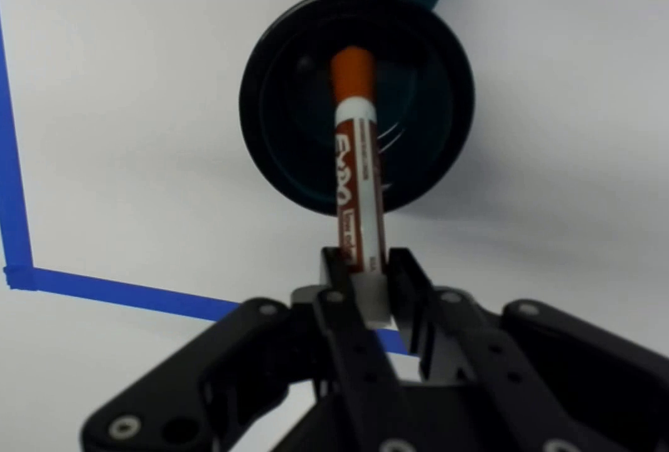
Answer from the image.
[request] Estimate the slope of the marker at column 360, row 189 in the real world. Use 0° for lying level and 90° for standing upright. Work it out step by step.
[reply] Ends: lower column 370, row 327; upper column 350, row 46
Axis, upper to lower (right, down, forward): (0.04, 0.92, -0.39)
Up: (0.00, 0.46, -0.89)
Result: 51°.
